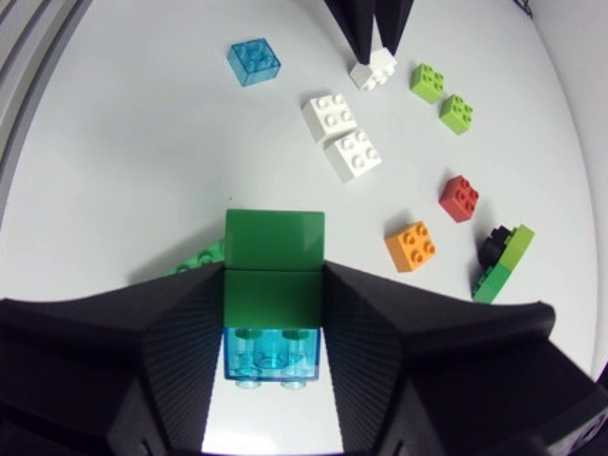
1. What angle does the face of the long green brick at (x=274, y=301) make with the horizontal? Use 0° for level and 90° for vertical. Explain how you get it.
Normal (right, down, forward): [0.11, -0.06, -0.99]
Up: [0.36, -0.16, -0.92]
Result: 16 degrees.
